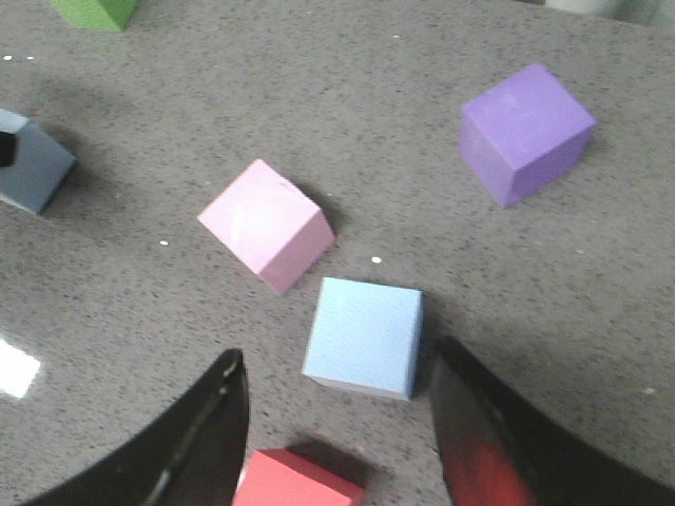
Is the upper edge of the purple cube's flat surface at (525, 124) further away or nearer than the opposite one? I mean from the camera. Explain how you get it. Normal (right, down, forward): (-0.17, -0.33, -0.93)
Result: Further away.
